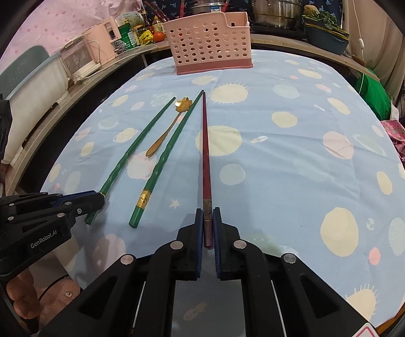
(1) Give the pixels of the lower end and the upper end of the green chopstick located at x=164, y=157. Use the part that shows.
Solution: x=131, y=227 and x=203, y=90
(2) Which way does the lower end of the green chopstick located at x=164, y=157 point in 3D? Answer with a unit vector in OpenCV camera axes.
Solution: [-0.28, 0.80, -0.53]
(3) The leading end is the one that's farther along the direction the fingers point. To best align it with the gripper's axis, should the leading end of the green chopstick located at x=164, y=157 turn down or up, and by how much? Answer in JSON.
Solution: {"turn": "down", "degrees": 43}
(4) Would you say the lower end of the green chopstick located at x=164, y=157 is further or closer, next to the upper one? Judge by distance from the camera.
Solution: Closer
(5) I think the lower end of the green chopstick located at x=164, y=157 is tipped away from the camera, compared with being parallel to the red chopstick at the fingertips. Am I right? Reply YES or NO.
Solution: YES
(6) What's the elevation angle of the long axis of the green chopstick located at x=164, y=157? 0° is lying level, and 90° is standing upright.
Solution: 1°
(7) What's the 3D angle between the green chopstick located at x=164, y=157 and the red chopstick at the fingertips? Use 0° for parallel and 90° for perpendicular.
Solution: 18°
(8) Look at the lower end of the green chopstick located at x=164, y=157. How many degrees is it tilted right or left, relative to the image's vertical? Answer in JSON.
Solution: {"direction": "left", "degrees": 27}
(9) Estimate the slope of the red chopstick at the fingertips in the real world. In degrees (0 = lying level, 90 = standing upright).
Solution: 3°
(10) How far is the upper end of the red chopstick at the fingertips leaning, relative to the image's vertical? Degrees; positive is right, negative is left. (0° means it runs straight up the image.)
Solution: -2
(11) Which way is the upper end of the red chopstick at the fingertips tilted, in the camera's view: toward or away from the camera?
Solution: Away
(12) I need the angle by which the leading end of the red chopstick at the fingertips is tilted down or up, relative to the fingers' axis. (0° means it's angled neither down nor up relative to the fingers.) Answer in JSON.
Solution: {"direction": "up", "degrees": 38}
